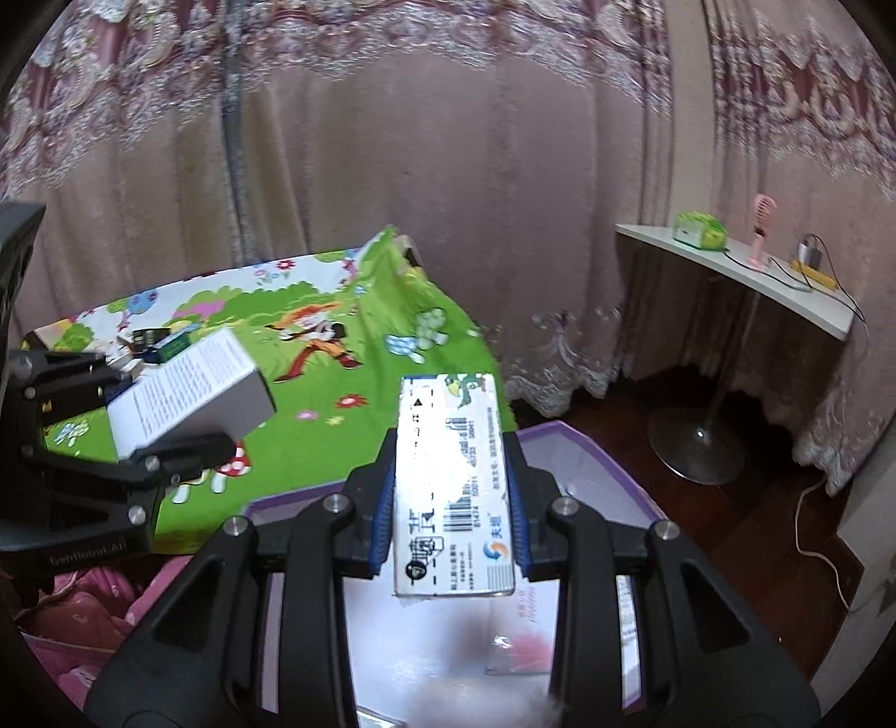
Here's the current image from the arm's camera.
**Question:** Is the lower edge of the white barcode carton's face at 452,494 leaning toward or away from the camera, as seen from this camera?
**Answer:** Toward.

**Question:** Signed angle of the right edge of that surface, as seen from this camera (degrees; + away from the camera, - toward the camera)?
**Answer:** 2

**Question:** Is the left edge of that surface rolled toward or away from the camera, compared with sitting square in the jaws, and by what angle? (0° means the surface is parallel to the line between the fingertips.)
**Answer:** Toward by 2°.

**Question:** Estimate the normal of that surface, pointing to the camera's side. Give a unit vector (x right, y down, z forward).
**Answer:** x=0.02, y=-0.63, z=-0.78

